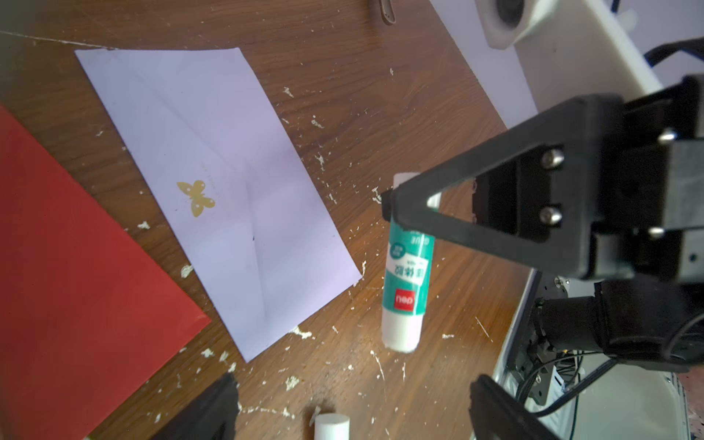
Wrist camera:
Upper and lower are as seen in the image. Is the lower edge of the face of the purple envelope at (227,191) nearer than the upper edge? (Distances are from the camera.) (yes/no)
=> Yes
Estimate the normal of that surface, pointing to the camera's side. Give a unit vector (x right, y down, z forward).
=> (0.50, -0.32, -0.81)
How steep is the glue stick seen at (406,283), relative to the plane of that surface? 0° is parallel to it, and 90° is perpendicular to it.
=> 28°
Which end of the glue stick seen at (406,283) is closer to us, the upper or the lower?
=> Upper
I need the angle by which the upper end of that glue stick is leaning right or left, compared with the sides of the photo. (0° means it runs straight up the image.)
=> 6° right
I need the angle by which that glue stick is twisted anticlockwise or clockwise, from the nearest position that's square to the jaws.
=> 4° clockwise
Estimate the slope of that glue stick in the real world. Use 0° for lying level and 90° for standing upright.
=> 28°
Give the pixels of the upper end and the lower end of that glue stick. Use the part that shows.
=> (413,219) and (399,351)
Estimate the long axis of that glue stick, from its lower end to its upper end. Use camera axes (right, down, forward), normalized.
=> (0.06, -0.99, -0.16)
